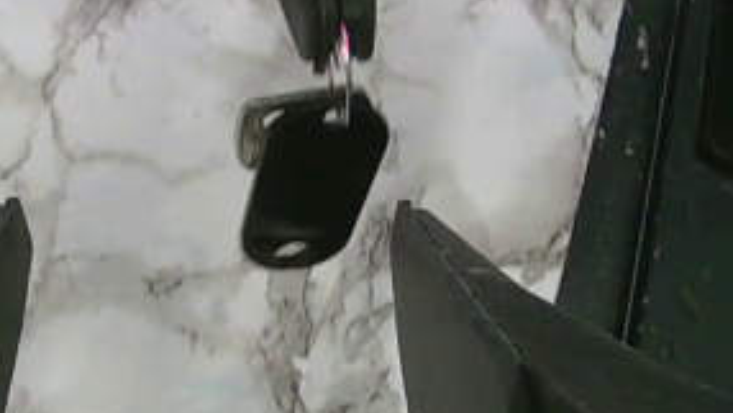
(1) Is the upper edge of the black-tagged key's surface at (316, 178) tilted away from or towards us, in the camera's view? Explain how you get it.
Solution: Normal (right, down, forward): (0.15, 0.70, -0.69)
Result: towards us
